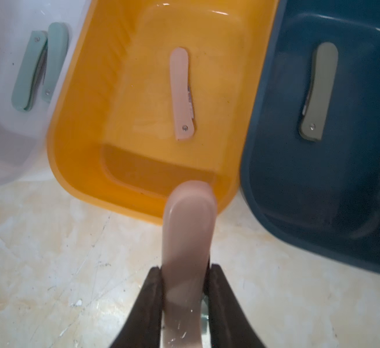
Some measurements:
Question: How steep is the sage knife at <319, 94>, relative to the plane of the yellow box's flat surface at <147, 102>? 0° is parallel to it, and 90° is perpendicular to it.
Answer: 0 degrees

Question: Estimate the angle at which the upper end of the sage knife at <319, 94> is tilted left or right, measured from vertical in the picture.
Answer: 11 degrees right

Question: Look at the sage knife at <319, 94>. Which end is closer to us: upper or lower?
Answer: The lower end

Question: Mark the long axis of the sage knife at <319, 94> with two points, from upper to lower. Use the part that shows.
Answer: <329, 41> and <310, 140>

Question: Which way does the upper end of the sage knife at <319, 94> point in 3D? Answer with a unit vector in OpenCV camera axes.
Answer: [0.26, -0.96, 0.11]

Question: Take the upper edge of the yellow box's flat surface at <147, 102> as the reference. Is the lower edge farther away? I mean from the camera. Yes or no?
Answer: No

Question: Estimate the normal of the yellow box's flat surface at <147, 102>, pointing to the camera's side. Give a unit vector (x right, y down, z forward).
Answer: [-0.03, -0.12, -0.99]

